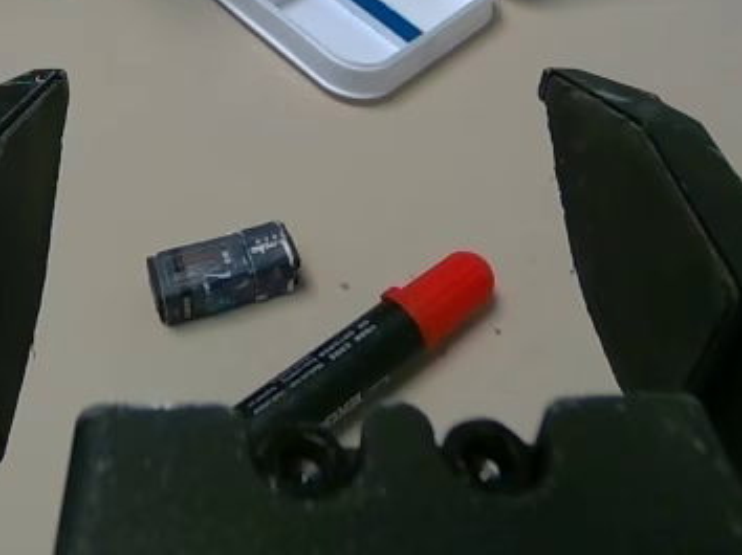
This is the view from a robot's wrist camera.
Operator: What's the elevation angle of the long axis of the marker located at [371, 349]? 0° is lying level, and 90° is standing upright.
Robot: 1 degree
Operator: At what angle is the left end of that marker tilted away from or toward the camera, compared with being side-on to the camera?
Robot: 24 degrees toward the camera
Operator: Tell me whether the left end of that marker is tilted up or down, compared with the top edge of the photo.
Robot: Down
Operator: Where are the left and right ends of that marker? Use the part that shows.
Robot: [250, 434] and [488, 264]
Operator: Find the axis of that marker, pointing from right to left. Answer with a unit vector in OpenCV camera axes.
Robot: [-0.75, 0.50, -0.44]
